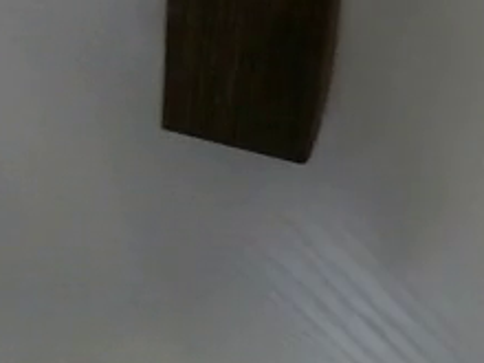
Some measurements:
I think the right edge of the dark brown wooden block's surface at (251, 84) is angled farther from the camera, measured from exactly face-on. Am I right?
No
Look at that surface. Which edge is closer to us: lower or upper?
The upper edge
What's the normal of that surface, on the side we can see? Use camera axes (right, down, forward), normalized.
x=-0.20, y=0.27, z=-0.94
